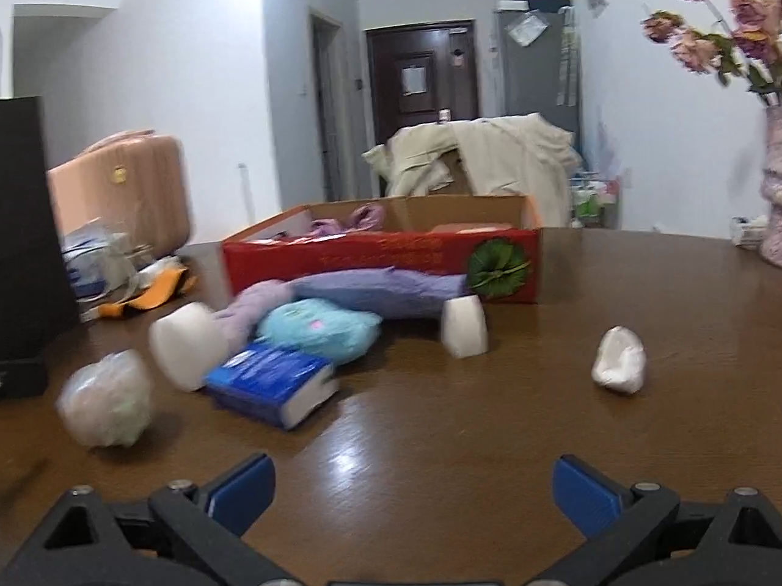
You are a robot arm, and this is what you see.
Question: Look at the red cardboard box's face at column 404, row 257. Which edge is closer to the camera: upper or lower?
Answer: The upper edge

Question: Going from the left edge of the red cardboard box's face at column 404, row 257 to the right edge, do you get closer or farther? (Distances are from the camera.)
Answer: Closer

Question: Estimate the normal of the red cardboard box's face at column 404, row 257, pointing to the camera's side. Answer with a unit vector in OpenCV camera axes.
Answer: [-0.22, 0.40, -0.89]

